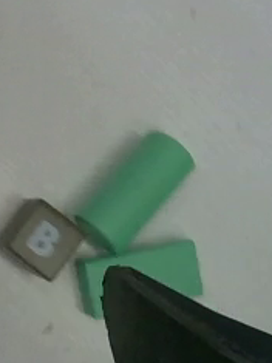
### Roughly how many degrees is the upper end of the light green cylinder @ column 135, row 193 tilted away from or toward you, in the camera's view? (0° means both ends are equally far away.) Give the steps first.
Ends: upper column 178, row 141; lower column 93, row 242
Axis, lower to upper (right, down, forward): (0.60, -0.74, 0.30)
Result: 17 degrees away

